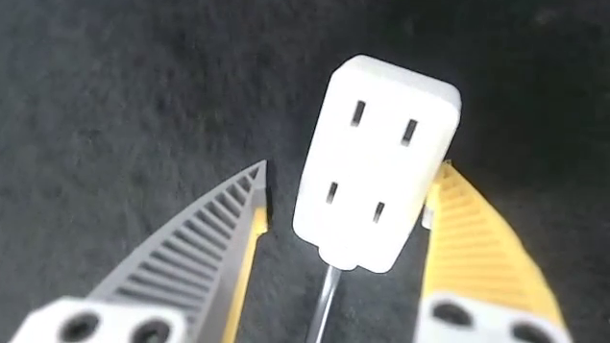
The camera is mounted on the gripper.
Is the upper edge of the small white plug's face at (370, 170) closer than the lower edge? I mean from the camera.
Yes.
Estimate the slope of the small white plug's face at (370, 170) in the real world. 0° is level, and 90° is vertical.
5°.
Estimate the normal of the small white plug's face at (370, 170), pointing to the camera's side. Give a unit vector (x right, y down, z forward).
[-0.36, 0.41, -0.84]
